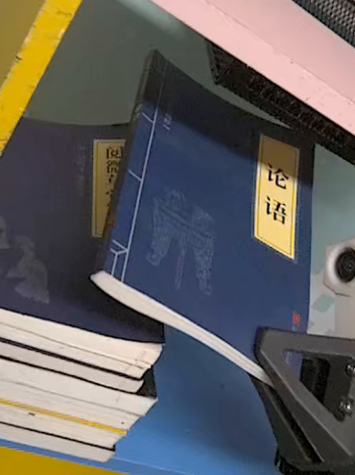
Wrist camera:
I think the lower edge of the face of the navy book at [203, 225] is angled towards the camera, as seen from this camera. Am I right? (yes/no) yes
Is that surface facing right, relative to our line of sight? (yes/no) yes
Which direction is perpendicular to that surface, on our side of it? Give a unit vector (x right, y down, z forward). [0.56, -0.50, -0.66]
